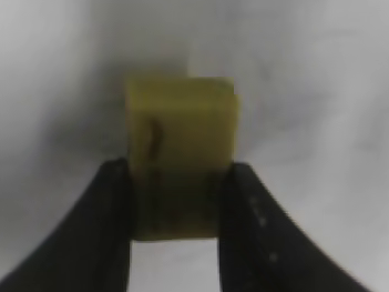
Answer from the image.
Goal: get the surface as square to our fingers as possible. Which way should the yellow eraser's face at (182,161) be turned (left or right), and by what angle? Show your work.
Normal (right, down, forward): [0.07, 0.59, -0.80]
Fingers: [-0.04, -0.51, 0.86]
Result: Turn it 2 degrees left.
